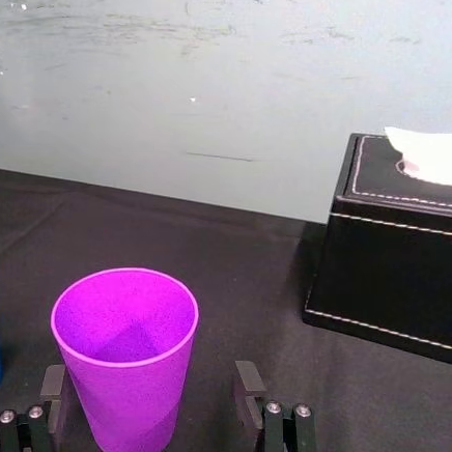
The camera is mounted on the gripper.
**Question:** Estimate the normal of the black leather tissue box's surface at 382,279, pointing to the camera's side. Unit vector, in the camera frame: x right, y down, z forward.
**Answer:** [-0.30, 0.46, -0.84]

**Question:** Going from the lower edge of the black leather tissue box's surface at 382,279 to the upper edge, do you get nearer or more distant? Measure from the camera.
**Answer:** Nearer

